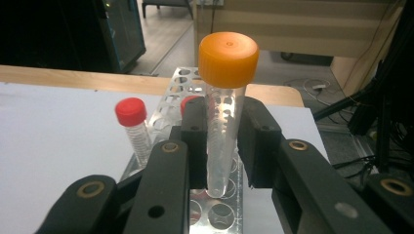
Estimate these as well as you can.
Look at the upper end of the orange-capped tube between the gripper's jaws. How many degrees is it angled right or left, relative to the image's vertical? 5° right
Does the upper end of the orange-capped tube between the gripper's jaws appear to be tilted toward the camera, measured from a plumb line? yep
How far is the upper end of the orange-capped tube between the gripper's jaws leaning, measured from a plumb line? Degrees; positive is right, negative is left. 1
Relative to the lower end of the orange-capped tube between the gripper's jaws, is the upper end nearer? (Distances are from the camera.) yep
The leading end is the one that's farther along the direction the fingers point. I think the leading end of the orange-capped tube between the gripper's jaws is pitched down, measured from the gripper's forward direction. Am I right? yep
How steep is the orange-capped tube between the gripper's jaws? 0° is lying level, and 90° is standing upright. 81°
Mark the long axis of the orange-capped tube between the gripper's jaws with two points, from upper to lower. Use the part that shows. <229, 32> and <215, 197>
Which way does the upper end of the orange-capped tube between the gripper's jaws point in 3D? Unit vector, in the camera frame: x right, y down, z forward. x=0.00, y=-0.65, z=-0.76
